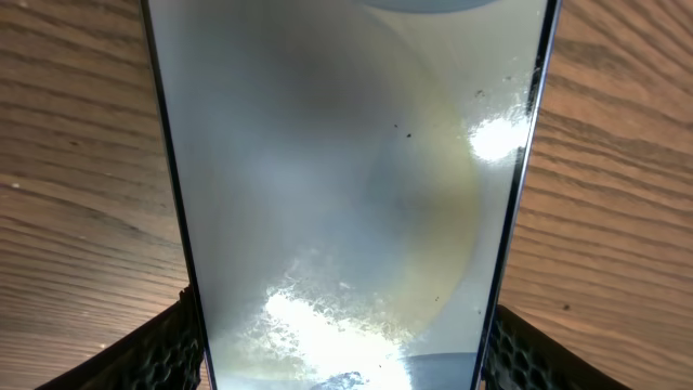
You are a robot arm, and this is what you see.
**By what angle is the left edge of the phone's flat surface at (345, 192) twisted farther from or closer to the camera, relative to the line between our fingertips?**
2 degrees farther

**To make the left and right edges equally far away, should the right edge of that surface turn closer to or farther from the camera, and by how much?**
Turn it 2 degrees farther from the camera

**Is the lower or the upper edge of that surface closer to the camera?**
Upper

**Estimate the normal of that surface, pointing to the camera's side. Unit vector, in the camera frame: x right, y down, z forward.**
x=-0.04, y=0.38, z=-0.93

